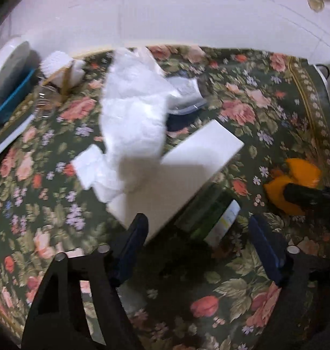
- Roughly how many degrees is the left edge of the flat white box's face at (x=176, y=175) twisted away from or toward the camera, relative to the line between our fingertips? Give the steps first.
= Normal (right, down, forward): x=0.00, y=-0.39, z=-0.92
Line between the fingertips: x=0.98, y=0.01, z=-0.18
Result: 10° toward.
